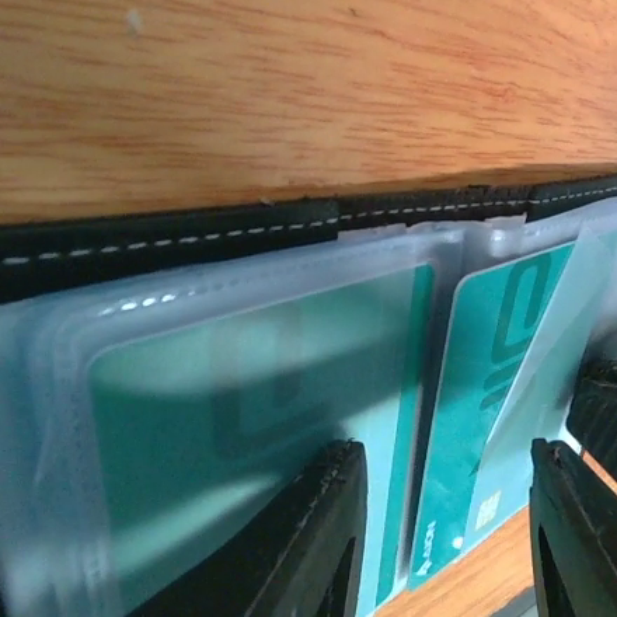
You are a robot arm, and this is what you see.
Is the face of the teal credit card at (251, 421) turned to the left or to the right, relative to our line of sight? right
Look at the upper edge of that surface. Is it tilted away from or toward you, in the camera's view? toward
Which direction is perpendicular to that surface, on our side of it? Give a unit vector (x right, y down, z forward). (0.52, 0.40, -0.75)
